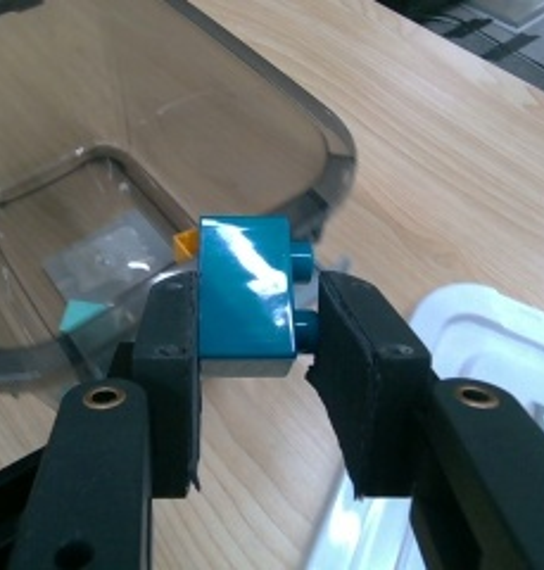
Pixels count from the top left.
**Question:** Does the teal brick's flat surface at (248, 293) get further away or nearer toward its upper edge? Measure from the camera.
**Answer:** further away

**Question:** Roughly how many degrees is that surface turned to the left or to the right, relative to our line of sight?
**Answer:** right by 1°

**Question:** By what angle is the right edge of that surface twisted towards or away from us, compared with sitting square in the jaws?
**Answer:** towards by 3°

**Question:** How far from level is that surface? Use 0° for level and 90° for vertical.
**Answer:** 5°

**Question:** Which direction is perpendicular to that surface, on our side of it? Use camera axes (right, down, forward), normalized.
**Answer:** x=0.05, y=-0.47, z=-0.88

